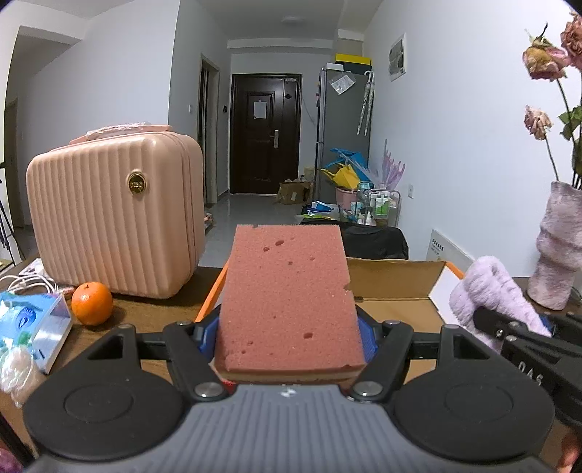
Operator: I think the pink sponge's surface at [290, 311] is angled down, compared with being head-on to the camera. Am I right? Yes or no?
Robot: no
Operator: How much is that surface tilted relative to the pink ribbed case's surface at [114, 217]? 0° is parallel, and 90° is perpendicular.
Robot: 66°
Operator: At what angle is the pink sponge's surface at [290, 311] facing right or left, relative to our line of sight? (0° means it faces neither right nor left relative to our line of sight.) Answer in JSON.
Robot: {"direction": "right", "degrees": 1}
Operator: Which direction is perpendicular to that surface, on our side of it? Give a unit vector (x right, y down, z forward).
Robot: x=0.02, y=-0.72, z=-0.69
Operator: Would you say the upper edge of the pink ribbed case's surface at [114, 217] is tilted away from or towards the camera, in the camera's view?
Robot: towards
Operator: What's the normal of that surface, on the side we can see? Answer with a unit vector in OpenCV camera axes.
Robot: x=0.01, y=0.34, z=-0.94
